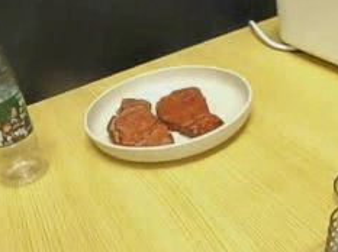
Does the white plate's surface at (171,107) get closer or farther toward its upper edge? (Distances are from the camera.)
farther
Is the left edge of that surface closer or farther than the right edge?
farther
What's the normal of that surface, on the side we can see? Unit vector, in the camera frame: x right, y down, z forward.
x=-0.21, y=-0.80, z=-0.56
